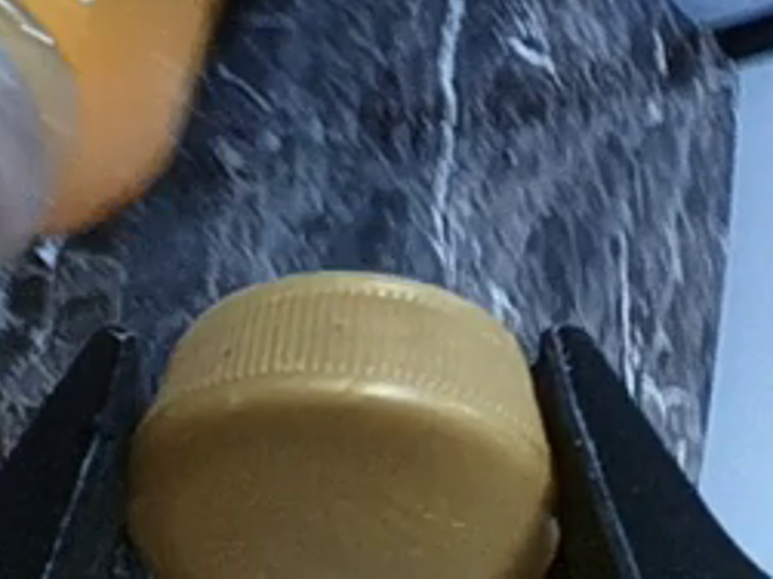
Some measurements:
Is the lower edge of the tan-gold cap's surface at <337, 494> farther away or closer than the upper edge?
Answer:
farther away
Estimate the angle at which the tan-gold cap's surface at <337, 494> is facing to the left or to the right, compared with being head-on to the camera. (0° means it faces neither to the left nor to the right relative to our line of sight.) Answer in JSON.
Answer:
{"direction": "left", "degrees": 4}
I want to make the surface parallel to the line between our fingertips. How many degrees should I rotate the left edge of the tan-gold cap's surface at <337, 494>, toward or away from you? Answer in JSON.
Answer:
{"turn": "toward", "degrees": 2}
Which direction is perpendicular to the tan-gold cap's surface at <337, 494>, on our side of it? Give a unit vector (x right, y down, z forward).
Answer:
(0.00, 0.55, -0.84)
